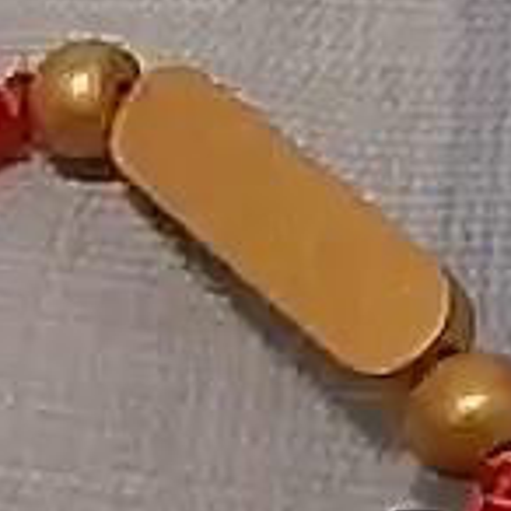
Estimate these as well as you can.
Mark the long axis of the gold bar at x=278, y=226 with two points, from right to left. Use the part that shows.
x=435, y=358 and x=123, y=93

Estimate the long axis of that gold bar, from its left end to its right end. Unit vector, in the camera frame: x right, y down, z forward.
[0.65, 0.56, -0.50]

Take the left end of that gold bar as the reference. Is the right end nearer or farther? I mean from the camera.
nearer

